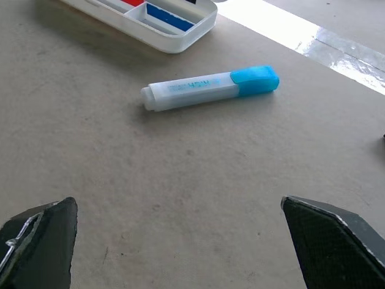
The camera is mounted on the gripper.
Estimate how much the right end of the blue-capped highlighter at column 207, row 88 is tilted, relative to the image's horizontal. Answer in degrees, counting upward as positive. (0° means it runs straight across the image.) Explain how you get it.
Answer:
Ends: right column 279, row 76; left column 142, row 100
Result: 10
